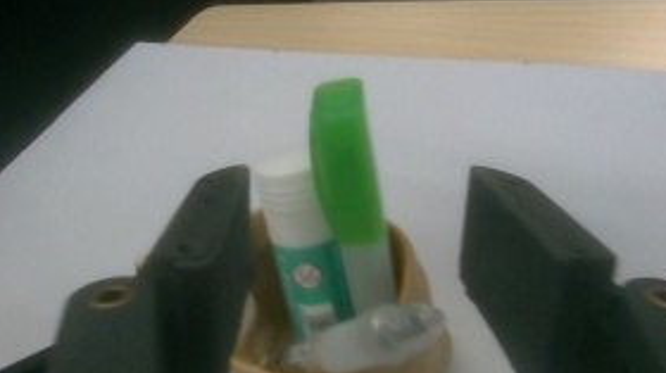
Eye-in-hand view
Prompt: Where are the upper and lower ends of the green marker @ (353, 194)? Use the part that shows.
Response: (328, 82) and (377, 309)

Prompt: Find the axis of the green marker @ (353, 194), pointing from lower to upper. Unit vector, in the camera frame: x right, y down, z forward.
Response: [-0.20, -0.86, -0.47]

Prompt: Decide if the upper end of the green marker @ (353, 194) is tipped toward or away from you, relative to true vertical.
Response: Away.

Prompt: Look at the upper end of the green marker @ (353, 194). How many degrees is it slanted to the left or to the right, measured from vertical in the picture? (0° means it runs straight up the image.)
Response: Left by 12 degrees.

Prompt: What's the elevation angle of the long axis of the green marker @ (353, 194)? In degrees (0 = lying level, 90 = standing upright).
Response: 71 degrees.

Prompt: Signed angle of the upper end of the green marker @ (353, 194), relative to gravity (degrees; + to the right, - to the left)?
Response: 12

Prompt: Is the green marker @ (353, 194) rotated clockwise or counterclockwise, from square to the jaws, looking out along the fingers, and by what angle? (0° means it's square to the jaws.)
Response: CCW by 13 degrees.

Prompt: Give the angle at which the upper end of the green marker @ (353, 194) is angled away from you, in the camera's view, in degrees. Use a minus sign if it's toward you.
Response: -31

